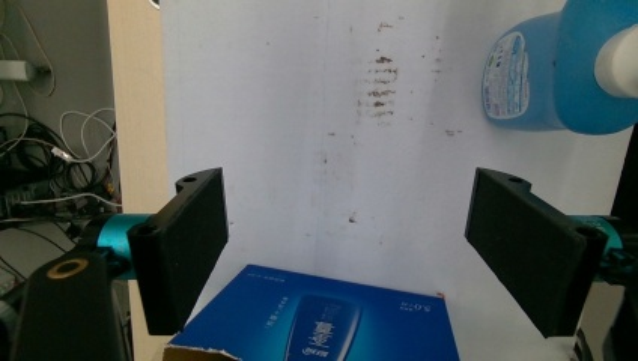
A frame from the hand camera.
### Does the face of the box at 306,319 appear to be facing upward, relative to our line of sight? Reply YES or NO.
YES

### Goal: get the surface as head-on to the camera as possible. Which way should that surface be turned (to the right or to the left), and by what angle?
turn it left by 5°

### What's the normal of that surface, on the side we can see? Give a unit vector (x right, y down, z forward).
[0.07, -0.98, -0.21]

